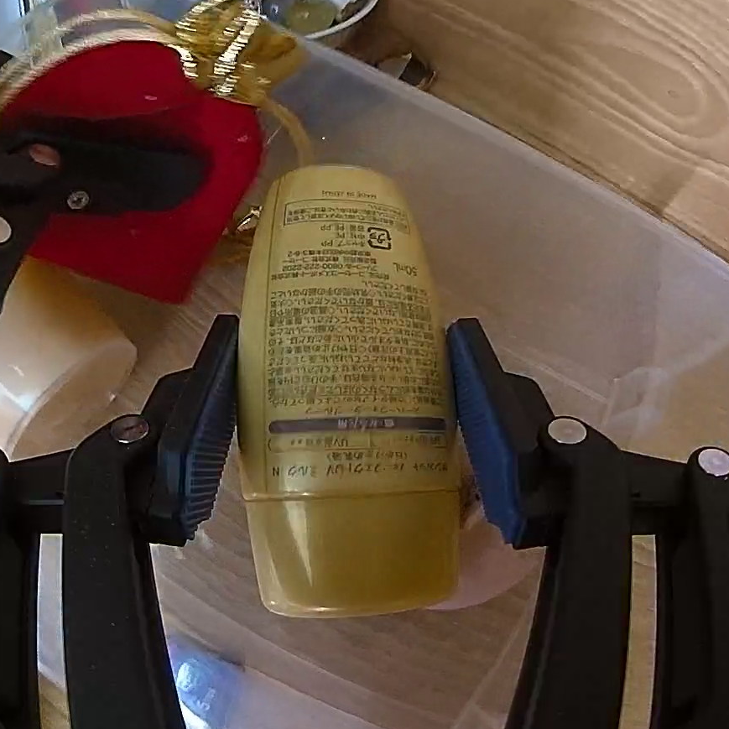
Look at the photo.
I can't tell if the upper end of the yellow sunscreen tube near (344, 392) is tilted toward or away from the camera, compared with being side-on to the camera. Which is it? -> away
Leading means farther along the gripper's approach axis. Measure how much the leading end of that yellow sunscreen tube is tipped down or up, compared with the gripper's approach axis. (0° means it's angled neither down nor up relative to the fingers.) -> up by 40 degrees
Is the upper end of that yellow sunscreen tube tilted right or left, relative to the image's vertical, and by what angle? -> left by 5 degrees
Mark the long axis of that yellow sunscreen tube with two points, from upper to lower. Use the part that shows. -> (325, 165) and (365, 615)
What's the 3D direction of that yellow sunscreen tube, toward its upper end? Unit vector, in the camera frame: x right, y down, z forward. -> [-0.10, -0.95, 0.30]
